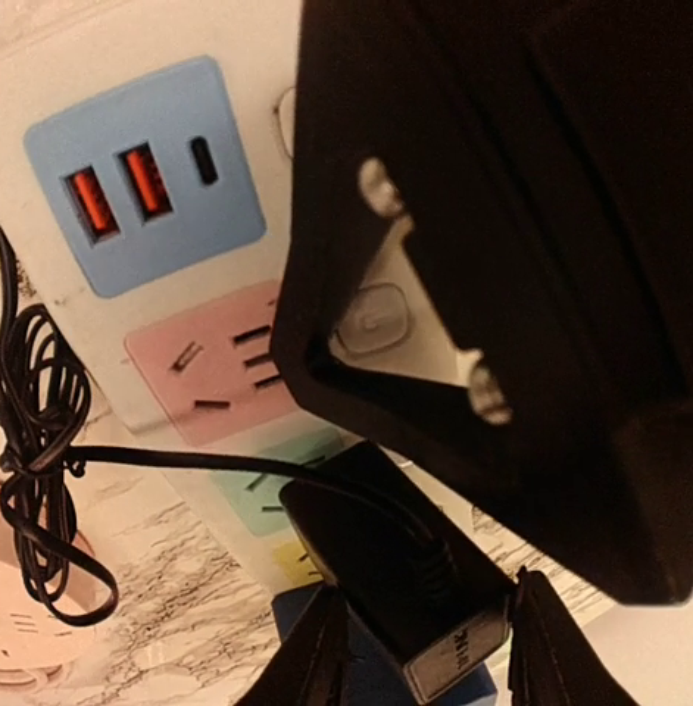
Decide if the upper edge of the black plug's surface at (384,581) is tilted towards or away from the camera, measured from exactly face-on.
Away from the camera.
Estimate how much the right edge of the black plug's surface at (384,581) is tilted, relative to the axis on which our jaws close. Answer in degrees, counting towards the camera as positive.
6
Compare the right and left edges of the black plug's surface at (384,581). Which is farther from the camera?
The left edge.
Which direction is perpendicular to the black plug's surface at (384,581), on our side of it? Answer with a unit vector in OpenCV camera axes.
x=-0.20, y=-0.74, z=-0.64
